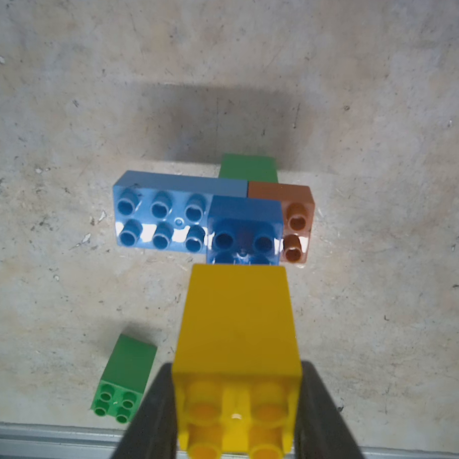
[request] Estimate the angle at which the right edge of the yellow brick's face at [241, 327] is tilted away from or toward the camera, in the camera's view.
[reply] Away by 2°
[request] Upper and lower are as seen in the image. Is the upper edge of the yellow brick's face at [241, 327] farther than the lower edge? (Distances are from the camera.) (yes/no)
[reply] Yes
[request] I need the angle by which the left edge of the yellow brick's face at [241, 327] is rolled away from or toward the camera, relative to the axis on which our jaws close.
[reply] Toward by 1°
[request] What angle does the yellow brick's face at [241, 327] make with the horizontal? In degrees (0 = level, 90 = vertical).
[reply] 89°
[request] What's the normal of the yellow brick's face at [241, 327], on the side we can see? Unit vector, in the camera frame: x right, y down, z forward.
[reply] (0.01, -0.84, -0.54)
